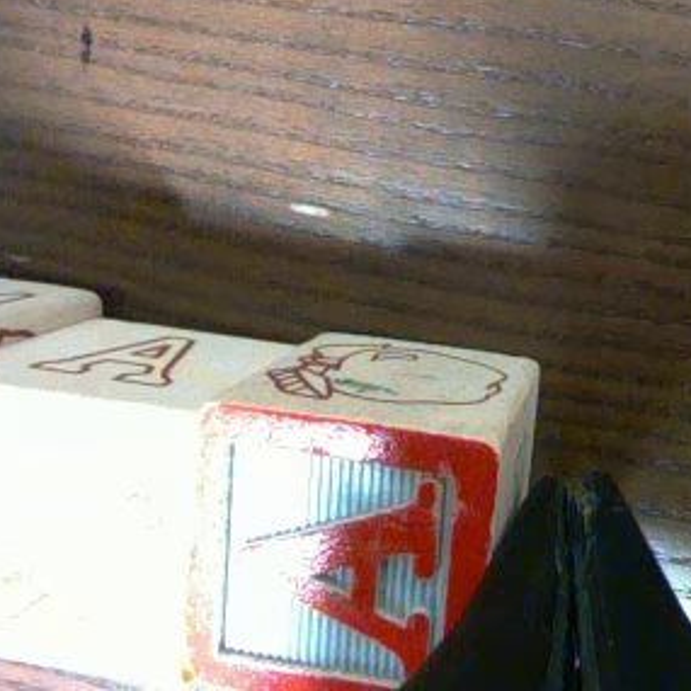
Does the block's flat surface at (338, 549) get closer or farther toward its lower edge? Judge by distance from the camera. Farther
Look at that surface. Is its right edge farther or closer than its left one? Closer
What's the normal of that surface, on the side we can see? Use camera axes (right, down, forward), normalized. x=-0.36, y=0.18, z=-0.92
